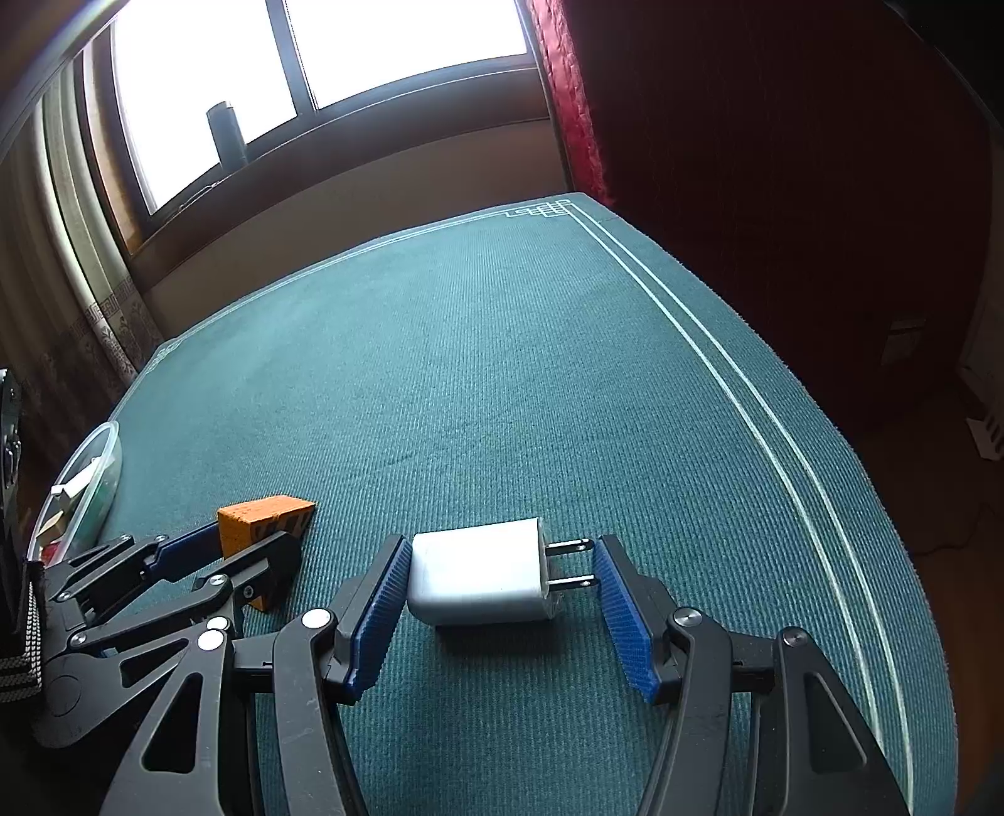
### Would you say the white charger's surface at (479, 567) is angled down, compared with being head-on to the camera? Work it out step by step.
Normal (right, down, forward): (-0.24, -0.64, -0.73)
Result: no

